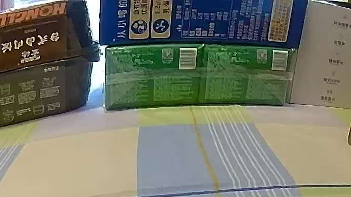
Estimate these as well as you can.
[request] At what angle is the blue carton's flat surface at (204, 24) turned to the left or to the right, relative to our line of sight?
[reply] 9° right
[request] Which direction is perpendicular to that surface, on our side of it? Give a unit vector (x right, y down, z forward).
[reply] (0.10, 0.24, -0.97)
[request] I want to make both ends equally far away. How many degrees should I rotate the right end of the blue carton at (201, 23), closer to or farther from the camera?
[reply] turn it 9° closer to the camera
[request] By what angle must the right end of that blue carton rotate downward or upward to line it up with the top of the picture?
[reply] turn it 1° up
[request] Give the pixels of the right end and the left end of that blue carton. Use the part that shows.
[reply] (302, 31) and (99, 28)
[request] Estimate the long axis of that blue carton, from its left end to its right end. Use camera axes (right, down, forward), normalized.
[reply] (1.00, -0.02, 0.10)
